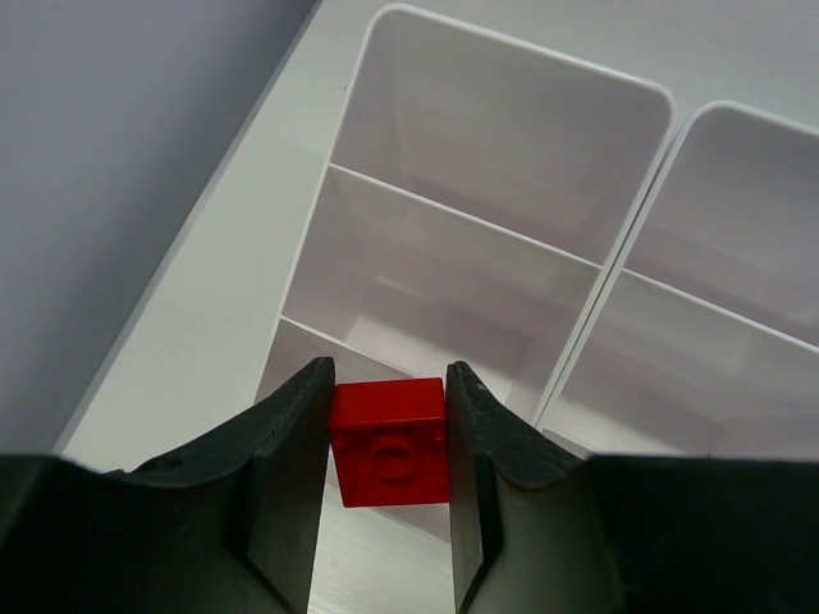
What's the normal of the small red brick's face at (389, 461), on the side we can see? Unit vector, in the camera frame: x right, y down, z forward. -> x=-0.03, y=0.32, z=-0.95
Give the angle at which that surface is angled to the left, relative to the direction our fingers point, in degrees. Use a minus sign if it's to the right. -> 3
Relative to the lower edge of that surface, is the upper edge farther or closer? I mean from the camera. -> closer
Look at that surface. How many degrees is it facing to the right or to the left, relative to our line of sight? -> 5° left
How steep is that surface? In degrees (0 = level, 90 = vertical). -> 34°
